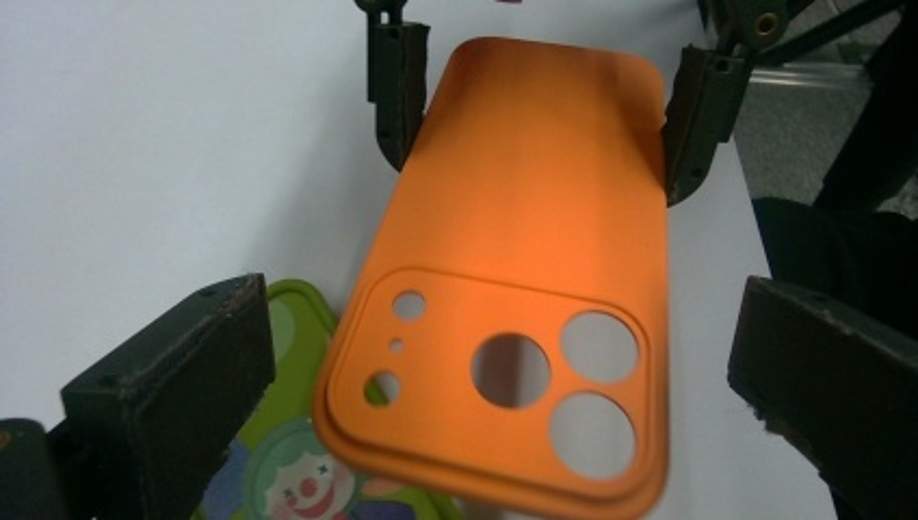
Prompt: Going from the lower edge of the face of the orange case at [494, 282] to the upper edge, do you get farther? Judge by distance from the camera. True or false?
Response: true

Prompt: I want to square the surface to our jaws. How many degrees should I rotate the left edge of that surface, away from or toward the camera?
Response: 0 deg

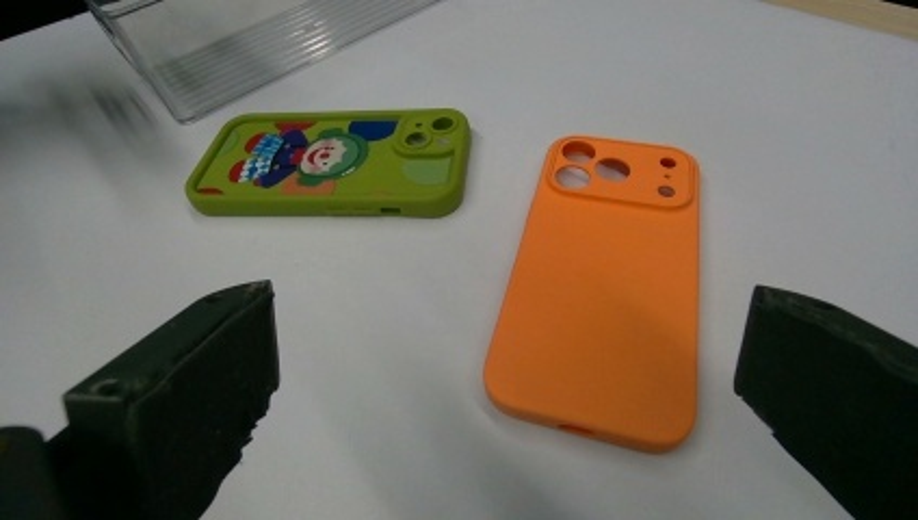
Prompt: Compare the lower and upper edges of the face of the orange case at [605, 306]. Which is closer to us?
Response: lower

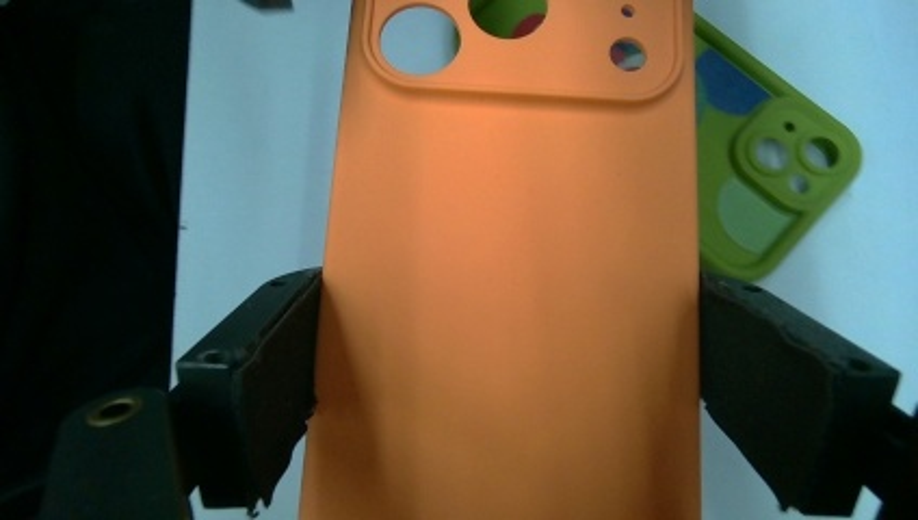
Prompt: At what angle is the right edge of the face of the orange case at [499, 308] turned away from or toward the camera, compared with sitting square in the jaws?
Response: 1 deg toward

